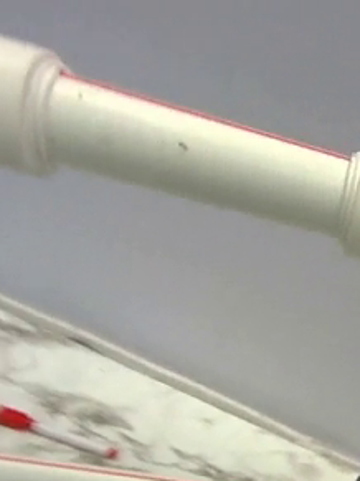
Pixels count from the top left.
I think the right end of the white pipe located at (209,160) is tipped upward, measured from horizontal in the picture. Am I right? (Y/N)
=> N
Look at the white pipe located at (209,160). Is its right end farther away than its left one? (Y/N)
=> N
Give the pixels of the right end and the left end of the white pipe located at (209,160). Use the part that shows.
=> (344,199) and (47,113)
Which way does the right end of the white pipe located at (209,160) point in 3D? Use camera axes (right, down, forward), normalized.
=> (0.96, 0.22, -0.16)
